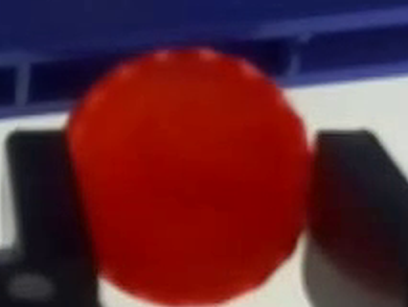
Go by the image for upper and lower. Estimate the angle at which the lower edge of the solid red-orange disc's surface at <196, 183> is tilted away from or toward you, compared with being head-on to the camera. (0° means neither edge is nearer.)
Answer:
2 deg toward
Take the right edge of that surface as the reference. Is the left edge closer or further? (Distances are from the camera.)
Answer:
closer
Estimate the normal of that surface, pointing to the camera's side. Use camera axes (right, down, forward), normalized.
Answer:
[0.23, -0.06, -0.97]
